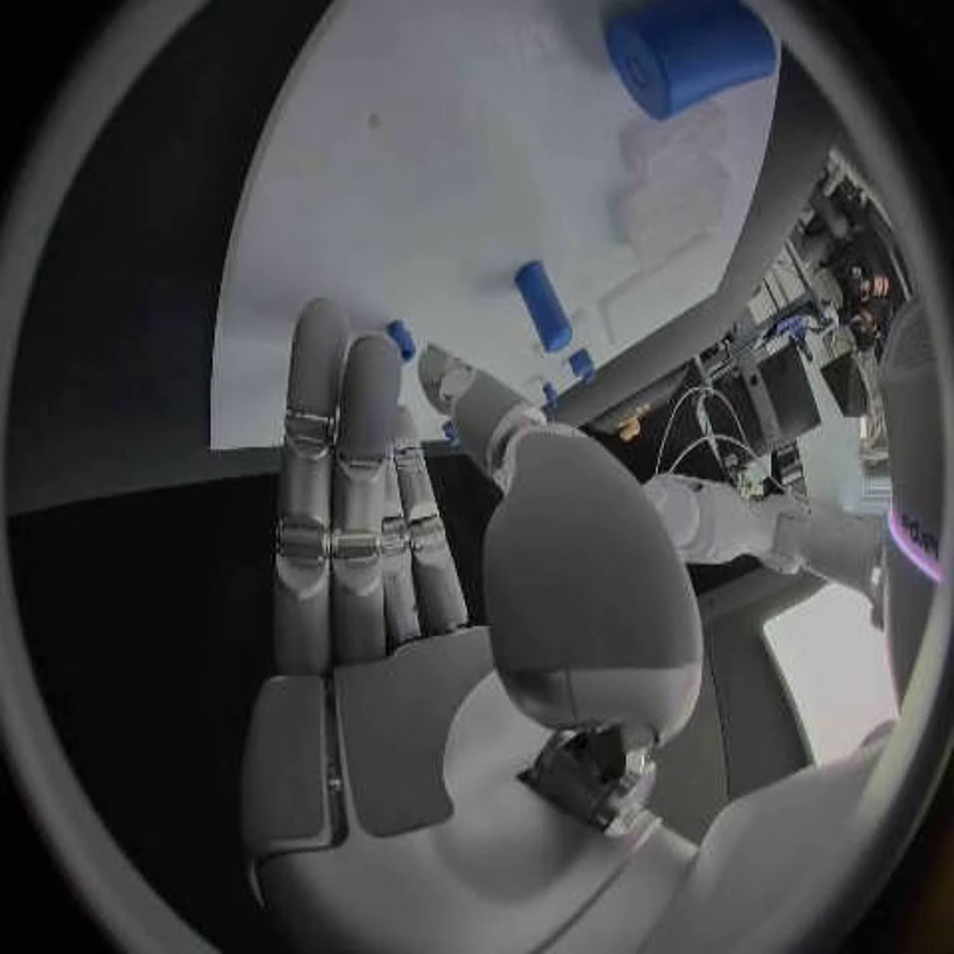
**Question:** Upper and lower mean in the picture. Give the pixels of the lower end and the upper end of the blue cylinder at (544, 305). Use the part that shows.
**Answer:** (562, 347) and (524, 264)

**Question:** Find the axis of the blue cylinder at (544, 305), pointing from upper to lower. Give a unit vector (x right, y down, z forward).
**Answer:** [0.35, 0.93, -0.13]

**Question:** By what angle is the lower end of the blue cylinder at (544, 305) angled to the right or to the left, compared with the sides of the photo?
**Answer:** right by 25°

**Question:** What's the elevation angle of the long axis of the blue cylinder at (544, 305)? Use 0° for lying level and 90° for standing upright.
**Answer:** 89°

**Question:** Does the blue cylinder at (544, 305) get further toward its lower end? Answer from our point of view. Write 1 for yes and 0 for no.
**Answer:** 0

